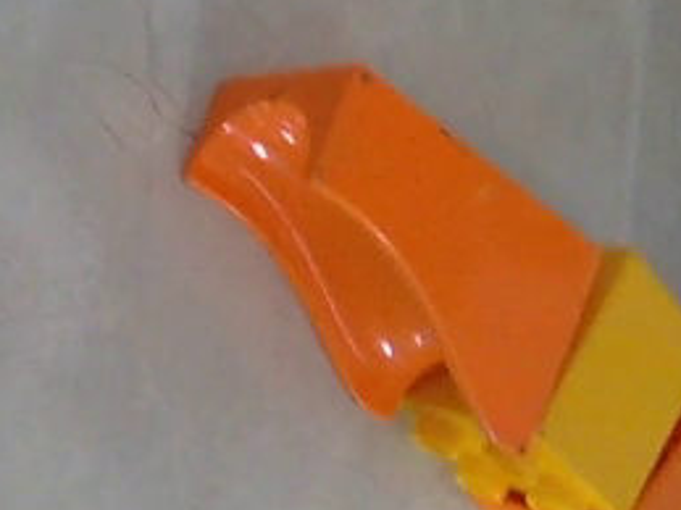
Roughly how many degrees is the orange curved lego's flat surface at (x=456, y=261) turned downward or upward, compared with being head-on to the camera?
down by 8°
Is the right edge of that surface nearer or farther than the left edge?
farther
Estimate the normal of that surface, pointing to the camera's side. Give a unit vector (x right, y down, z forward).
(0.68, 0.09, -0.73)
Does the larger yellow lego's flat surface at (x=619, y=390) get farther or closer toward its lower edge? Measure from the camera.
farther
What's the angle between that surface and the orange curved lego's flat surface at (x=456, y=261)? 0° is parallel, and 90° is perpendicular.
1°
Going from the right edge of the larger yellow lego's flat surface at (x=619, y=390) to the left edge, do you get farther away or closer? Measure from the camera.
closer
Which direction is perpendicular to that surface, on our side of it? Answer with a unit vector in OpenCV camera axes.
(0.68, 0.07, -0.73)
